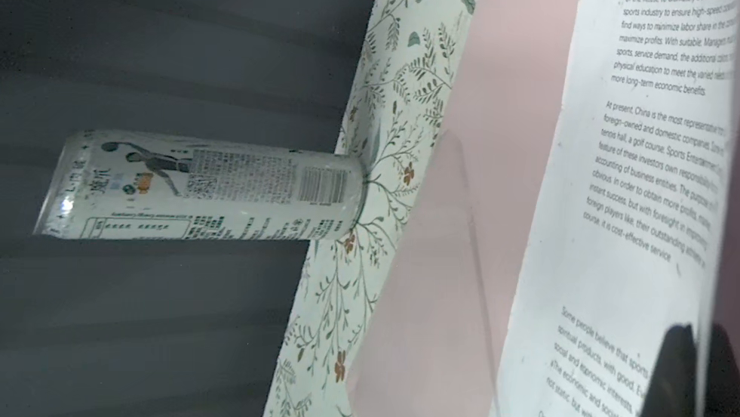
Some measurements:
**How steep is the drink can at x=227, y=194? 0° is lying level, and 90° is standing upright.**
88°

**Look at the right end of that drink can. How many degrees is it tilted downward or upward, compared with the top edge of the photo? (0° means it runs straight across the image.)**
downward by 4°

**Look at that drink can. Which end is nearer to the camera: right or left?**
the left end

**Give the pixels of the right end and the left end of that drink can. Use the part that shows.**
x=362, y=204 and x=48, y=181

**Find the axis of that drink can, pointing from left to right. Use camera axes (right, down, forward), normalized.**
x=0.93, y=0.14, z=0.34

